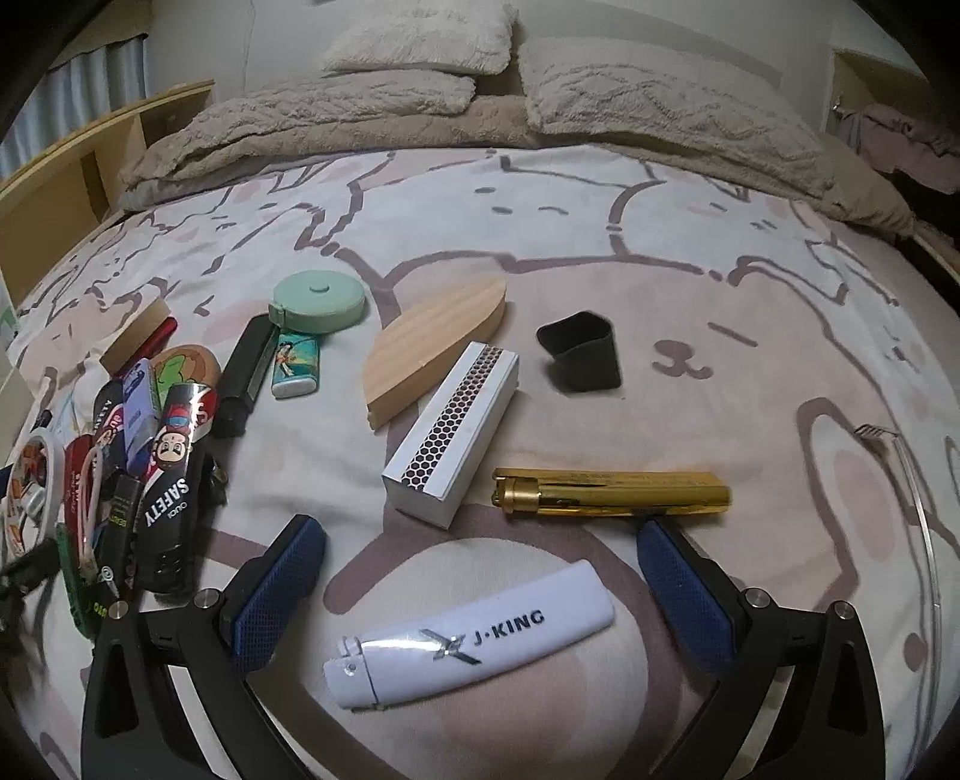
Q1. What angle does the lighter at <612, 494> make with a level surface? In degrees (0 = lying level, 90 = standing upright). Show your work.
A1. Ends: right <730, 490>; left <492, 492>
Axis, left to right (right, down, forward): (0.99, 0.02, -0.10)
Up: (-0.02, -0.69, -0.72)
Result: 2 deg

